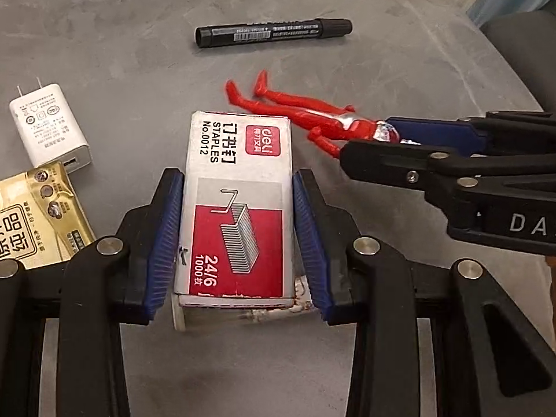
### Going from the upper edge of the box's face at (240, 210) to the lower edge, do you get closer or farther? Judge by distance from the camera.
Closer

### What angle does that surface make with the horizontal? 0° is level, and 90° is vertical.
8 degrees

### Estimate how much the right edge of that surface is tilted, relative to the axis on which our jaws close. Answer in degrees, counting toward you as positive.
-6

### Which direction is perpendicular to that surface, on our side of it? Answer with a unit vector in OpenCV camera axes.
x=0.21, y=-0.29, z=-0.93

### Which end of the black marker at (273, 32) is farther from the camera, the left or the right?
Right

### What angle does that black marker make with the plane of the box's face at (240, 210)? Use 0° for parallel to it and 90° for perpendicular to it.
7 degrees

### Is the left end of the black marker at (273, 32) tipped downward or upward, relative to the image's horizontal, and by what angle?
Down by 5 degrees

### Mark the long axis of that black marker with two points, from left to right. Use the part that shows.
(195, 39) and (352, 26)

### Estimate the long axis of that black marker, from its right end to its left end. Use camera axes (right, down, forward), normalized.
x=-0.86, y=0.29, z=-0.42

